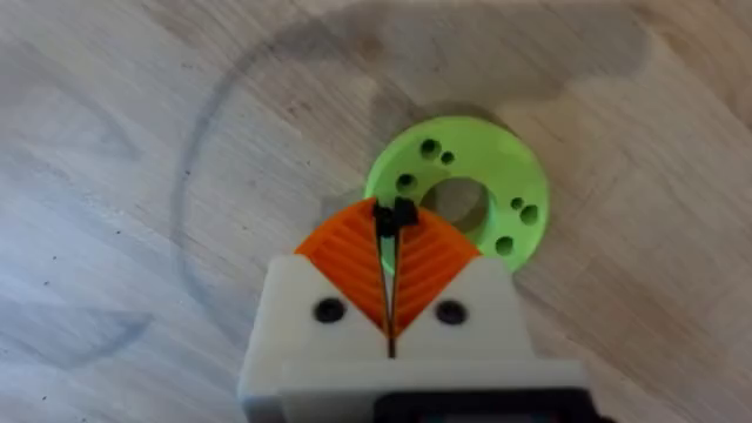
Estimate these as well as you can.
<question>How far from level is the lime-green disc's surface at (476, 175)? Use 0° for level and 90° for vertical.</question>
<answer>1°</answer>
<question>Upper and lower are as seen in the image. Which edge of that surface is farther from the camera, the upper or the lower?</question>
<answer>lower</answer>
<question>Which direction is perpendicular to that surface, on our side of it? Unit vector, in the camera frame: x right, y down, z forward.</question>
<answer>(0.06, 0.30, -0.95)</answer>
